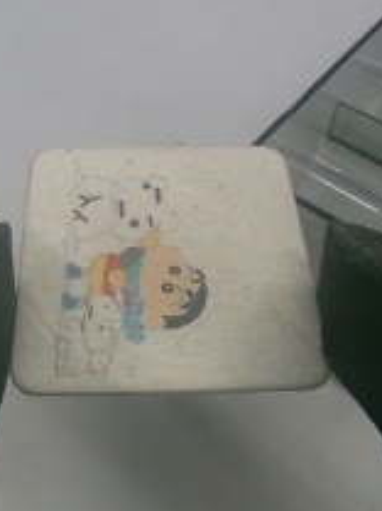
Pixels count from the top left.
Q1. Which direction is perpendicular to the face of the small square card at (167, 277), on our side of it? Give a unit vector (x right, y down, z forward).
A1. [0.09, -0.46, -0.88]

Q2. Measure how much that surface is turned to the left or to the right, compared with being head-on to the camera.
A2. 4° to the right.

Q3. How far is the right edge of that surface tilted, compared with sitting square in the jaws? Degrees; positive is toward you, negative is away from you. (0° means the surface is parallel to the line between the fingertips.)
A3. 1

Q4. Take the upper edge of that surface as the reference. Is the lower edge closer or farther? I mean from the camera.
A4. Closer.

